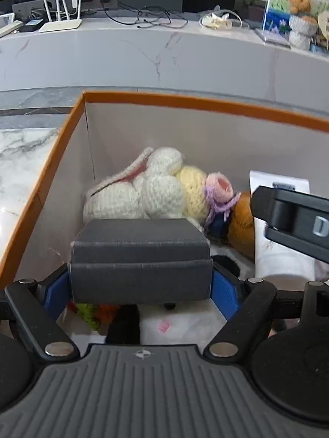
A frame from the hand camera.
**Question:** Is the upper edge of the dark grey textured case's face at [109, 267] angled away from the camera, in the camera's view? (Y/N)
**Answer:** N

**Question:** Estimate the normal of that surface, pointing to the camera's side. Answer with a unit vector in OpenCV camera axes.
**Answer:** (0.04, 0.08, -1.00)

